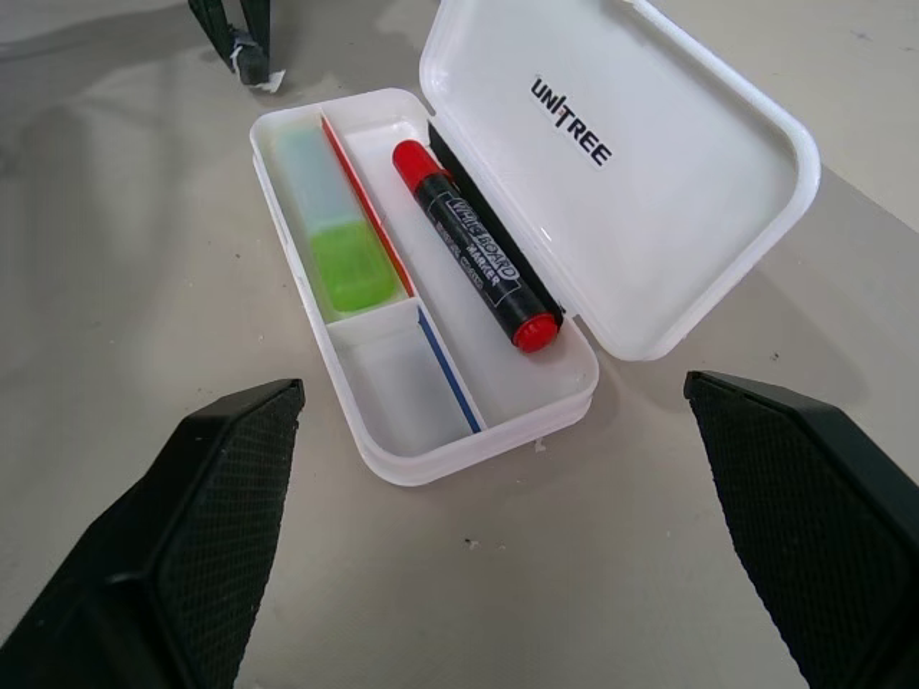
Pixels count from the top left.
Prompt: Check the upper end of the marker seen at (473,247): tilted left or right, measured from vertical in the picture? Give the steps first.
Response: Ends: upper (400,143); lower (543,348)
Result: left

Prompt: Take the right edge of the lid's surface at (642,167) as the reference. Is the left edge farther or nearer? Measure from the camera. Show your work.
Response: Normal (right, down, forward): [-0.83, -0.01, -0.55]
Result: farther

